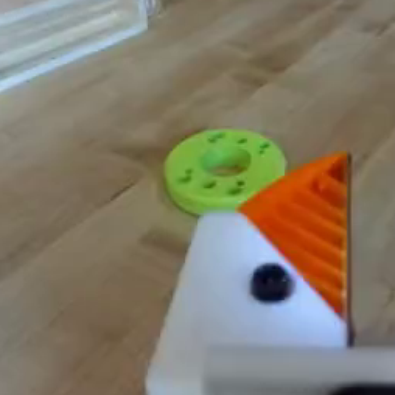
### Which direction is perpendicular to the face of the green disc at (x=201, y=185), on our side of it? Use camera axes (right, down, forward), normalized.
x=-0.10, y=-0.75, z=-0.65

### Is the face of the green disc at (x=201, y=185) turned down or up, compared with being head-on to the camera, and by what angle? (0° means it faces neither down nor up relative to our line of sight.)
50° up

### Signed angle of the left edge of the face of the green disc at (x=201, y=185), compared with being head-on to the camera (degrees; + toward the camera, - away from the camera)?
-9

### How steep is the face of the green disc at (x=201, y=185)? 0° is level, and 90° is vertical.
1°

